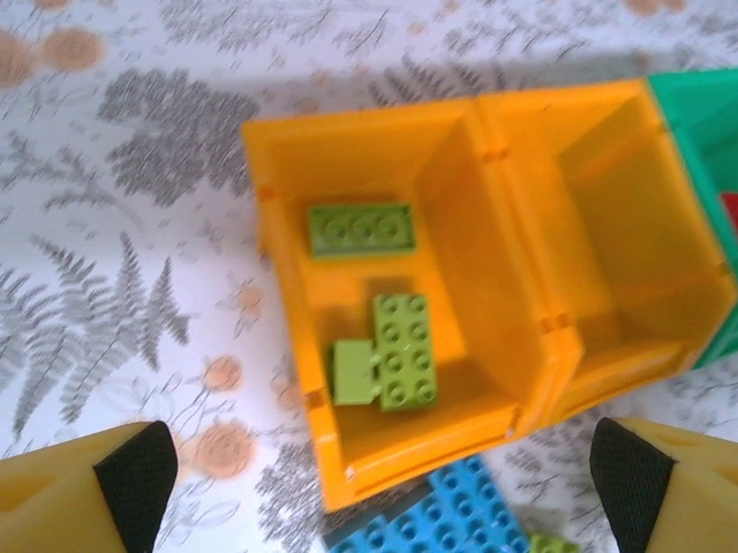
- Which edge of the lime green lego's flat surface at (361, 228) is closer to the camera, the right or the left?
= Left
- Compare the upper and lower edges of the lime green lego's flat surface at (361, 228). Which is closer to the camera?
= Lower
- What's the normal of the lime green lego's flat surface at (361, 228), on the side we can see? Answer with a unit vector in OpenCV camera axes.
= [0.27, -0.23, -0.94]
